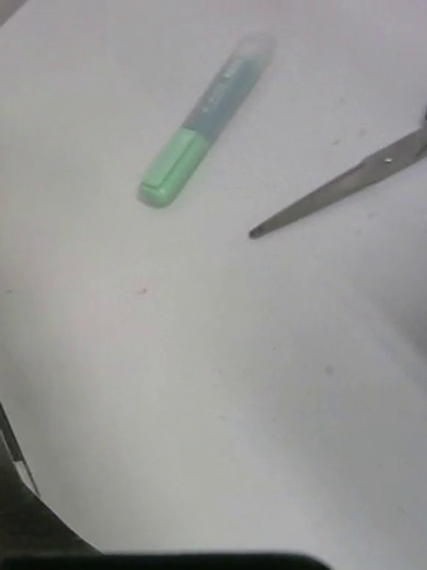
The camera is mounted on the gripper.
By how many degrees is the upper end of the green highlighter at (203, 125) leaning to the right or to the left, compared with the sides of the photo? To the right by 35°.
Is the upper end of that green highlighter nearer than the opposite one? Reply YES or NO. NO
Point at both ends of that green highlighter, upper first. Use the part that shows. (268, 35) and (147, 204)
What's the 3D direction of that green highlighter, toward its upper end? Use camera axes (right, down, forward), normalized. [0.53, -0.80, 0.28]
